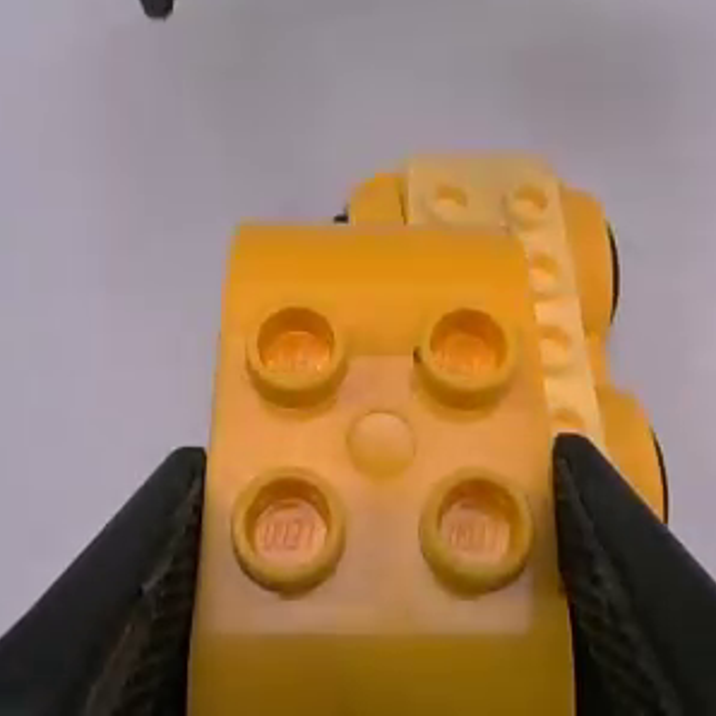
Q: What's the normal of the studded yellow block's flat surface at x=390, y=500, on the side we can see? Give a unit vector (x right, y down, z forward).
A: x=0.02, y=-0.41, z=-0.91
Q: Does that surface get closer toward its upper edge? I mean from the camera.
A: nope
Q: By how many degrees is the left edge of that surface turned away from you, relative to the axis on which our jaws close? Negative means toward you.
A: -3
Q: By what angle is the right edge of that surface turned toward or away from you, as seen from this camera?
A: 3 degrees away
